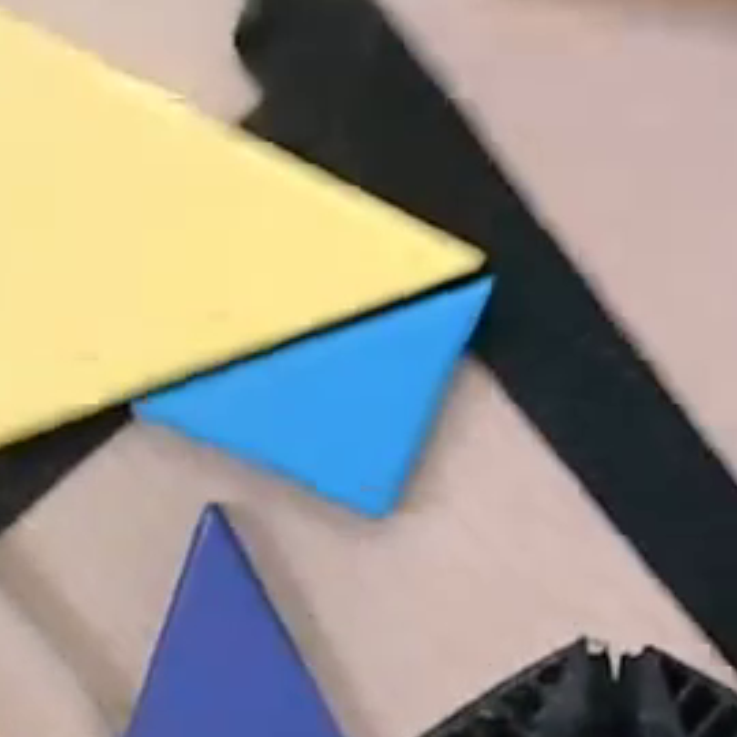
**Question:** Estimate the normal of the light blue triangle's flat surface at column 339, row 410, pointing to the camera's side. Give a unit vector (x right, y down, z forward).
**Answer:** x=-0.04, y=0.09, z=-1.00

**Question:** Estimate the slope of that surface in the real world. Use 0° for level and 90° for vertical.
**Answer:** 1°

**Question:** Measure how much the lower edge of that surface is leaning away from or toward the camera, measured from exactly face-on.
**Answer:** away by 7°

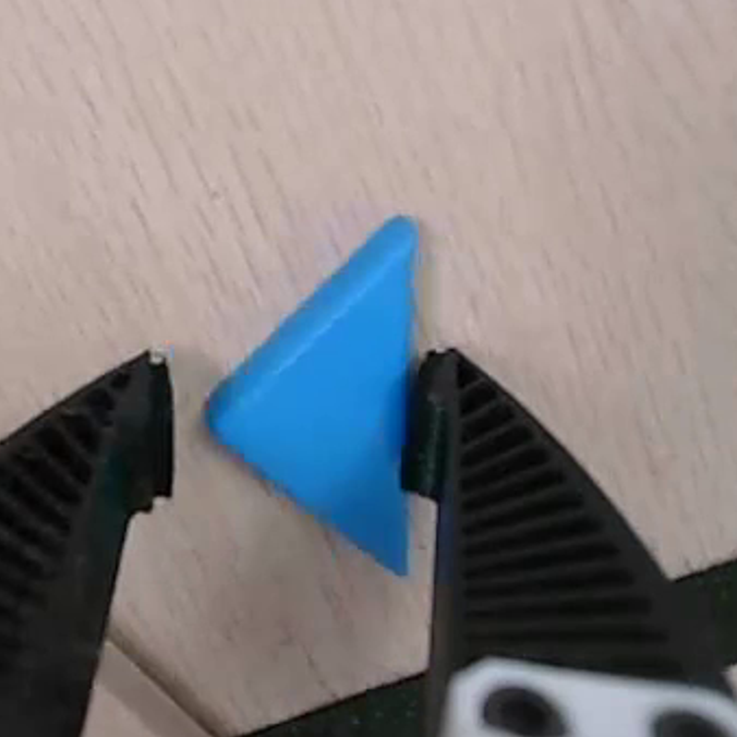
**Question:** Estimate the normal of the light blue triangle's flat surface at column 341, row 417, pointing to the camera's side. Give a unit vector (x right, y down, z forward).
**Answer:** x=0.28, y=0.43, z=-0.86

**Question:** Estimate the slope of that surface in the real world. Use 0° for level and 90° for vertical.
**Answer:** 6°

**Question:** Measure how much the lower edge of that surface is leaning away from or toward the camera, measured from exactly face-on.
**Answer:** away by 29°

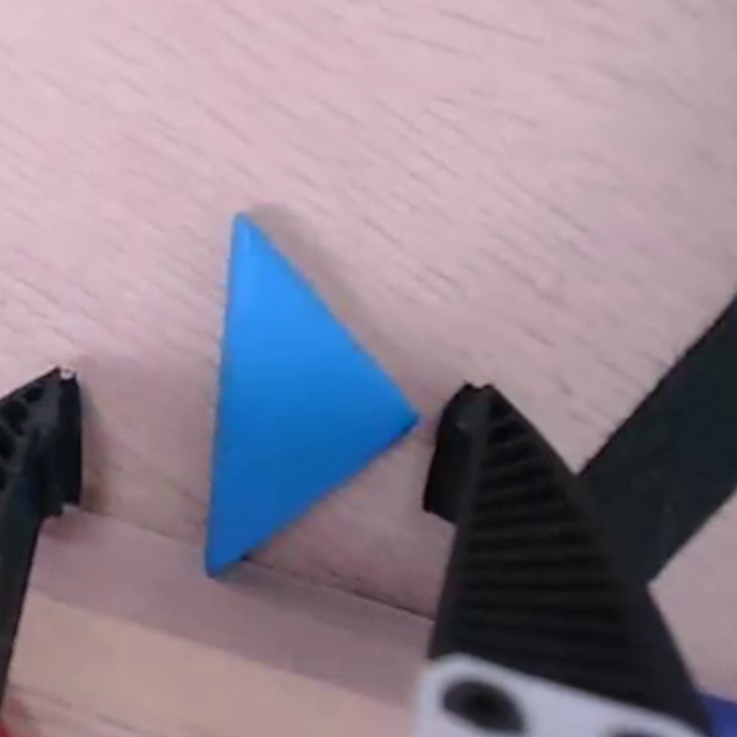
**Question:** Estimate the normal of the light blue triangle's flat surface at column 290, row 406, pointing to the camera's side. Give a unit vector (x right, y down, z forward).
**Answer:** x=0.14, y=0.35, z=-0.93

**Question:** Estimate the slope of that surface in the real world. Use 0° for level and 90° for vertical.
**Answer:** 2°

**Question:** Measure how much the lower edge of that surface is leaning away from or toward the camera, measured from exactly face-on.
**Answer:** away by 23°

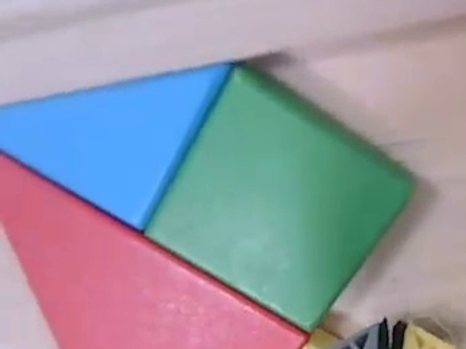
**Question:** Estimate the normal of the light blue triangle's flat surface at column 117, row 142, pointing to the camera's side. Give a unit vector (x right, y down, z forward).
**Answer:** x=-0.31, y=0.25, z=-0.92

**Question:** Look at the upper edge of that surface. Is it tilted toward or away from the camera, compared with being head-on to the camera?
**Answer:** toward

